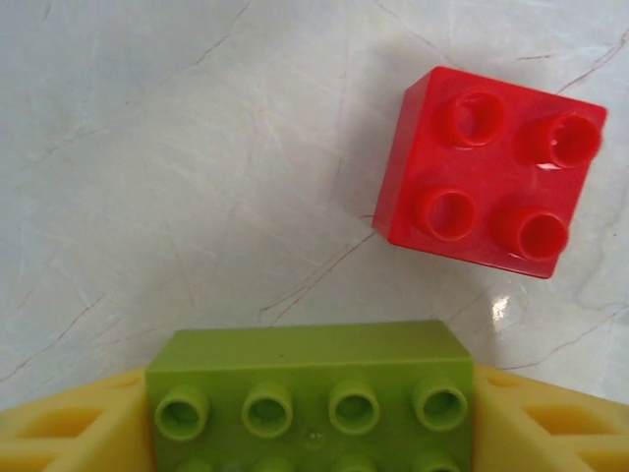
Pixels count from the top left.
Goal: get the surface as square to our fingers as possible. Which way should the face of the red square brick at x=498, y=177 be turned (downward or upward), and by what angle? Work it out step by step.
Normal (right, down, forward): (0.01, 0.17, -0.99)
Fingers: (-0.02, -0.44, 0.90)
Result: Turn it 16 degrees down

